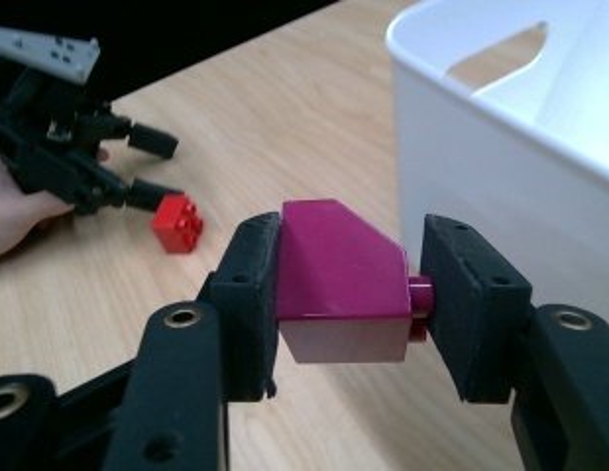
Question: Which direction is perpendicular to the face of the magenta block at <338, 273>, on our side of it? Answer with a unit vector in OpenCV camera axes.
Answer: x=-0.11, y=-0.54, z=-0.83

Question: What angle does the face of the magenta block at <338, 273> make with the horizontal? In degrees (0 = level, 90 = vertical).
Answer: 10 degrees

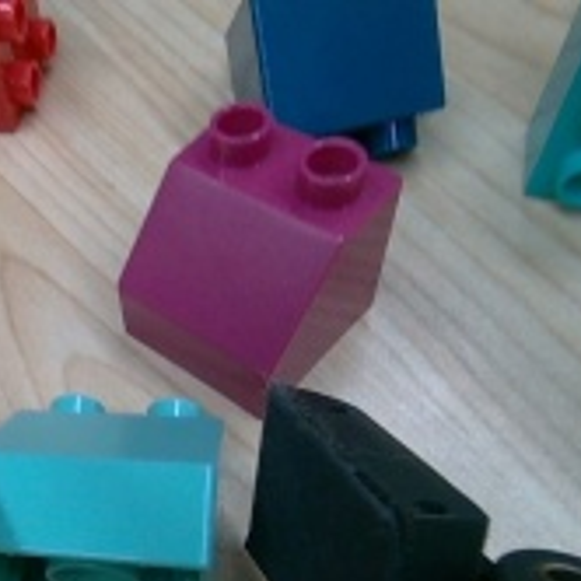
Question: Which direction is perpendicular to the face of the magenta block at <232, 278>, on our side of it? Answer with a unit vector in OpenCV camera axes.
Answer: x=-0.37, y=0.05, z=-0.93

